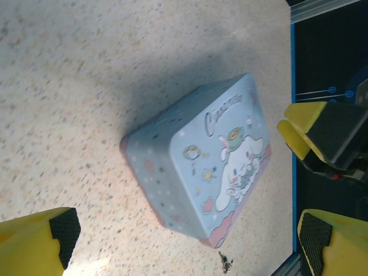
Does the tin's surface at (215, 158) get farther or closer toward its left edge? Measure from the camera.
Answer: closer
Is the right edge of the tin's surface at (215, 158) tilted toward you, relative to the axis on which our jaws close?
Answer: no
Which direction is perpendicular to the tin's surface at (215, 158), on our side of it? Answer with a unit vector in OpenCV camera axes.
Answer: [0.73, -0.01, -0.68]
